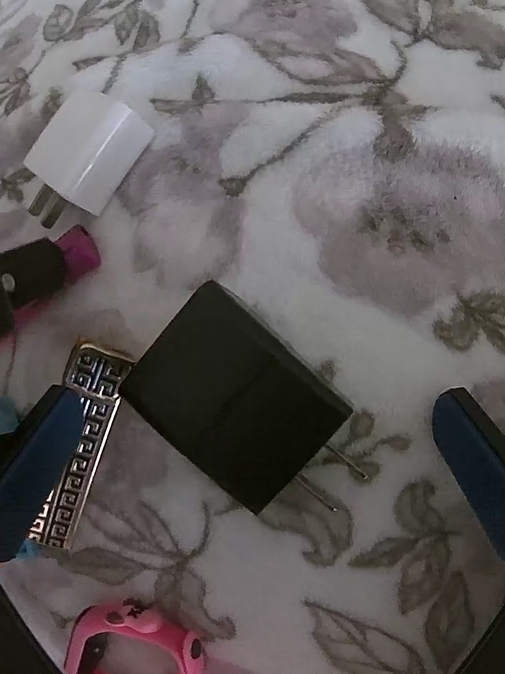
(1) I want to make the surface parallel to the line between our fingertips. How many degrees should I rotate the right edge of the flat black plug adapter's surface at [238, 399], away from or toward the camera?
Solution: turn it away from the camera by 11 degrees
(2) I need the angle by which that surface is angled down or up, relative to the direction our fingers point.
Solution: up by 27 degrees
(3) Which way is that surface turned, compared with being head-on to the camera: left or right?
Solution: left
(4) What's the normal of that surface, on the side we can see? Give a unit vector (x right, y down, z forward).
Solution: (-0.20, -0.04, -0.98)
